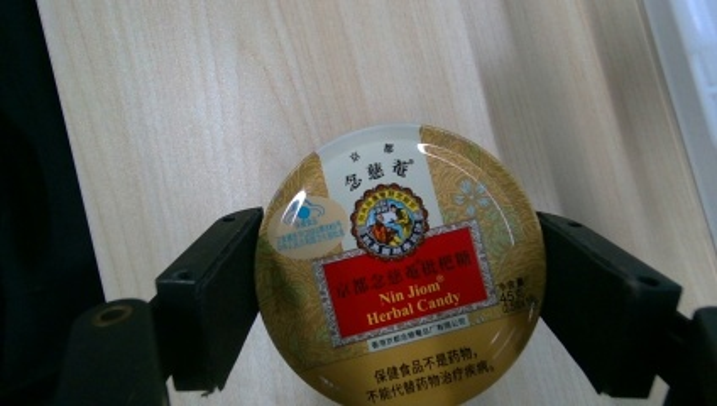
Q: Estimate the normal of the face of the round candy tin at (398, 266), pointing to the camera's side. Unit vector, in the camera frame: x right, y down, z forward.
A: x=0.02, y=-0.04, z=-1.00
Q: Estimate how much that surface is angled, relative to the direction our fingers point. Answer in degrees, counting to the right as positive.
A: 1
